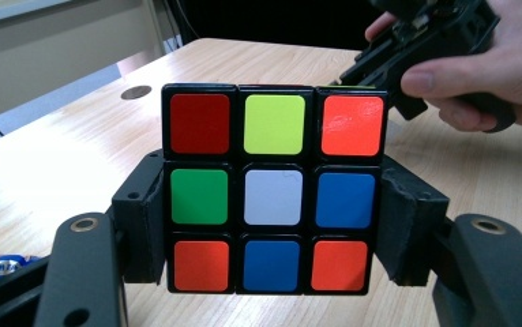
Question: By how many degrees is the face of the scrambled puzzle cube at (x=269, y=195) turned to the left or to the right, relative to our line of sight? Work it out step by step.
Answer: Normal (right, down, forward): (0.08, 0.12, -0.99)
Result: to the right by 6 degrees

